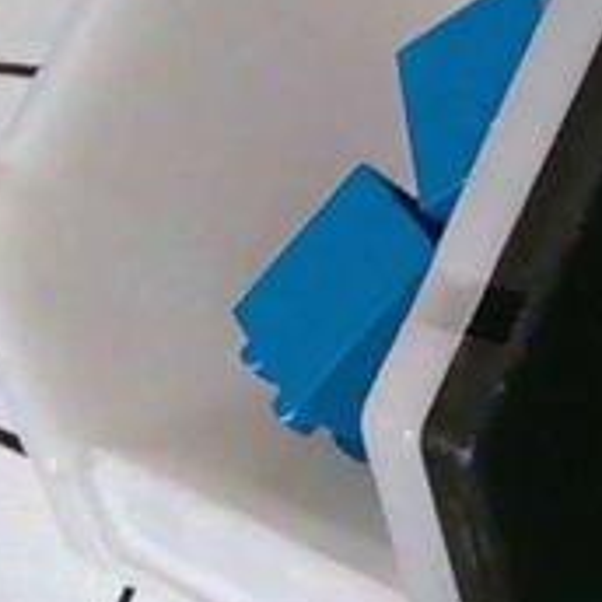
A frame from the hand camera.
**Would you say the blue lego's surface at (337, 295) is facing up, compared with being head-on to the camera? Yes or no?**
yes

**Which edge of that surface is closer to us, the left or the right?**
right

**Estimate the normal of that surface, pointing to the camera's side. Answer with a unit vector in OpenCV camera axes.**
x=-0.69, y=-0.37, z=-0.62

